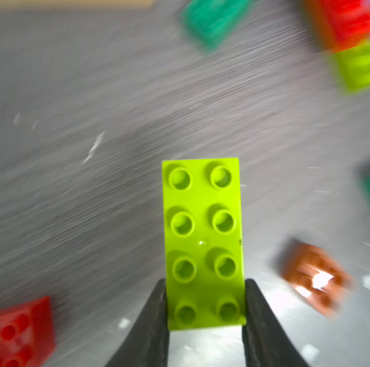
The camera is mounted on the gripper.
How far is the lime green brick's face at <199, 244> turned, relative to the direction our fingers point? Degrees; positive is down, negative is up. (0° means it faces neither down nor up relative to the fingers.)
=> -30
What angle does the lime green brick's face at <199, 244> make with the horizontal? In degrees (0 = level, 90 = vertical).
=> 10°.
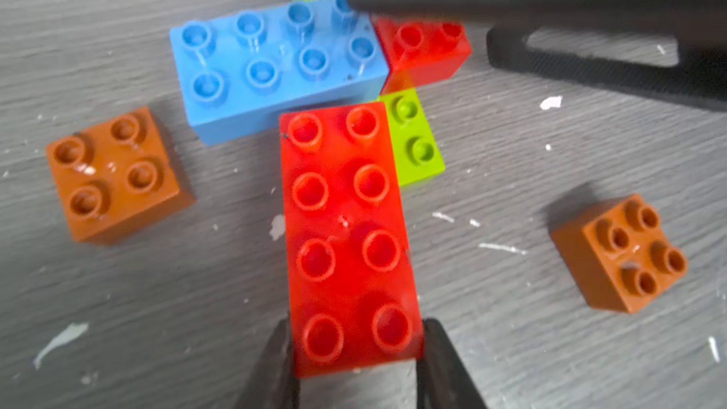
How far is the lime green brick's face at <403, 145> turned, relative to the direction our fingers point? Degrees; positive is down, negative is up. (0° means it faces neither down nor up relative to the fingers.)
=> -36
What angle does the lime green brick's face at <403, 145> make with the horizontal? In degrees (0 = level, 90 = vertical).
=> 10°.
